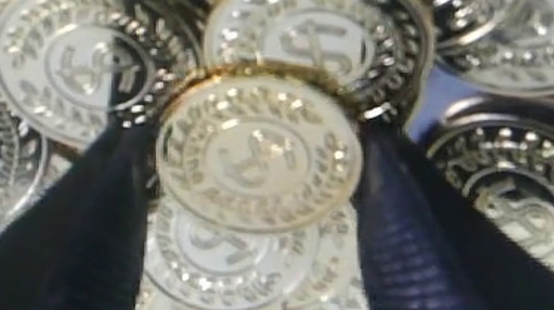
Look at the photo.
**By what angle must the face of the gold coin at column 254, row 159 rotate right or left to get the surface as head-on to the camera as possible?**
turn it 6° right

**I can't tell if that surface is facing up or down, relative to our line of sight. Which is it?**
down

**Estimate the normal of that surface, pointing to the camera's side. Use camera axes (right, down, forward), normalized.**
(-0.06, 0.61, -0.79)

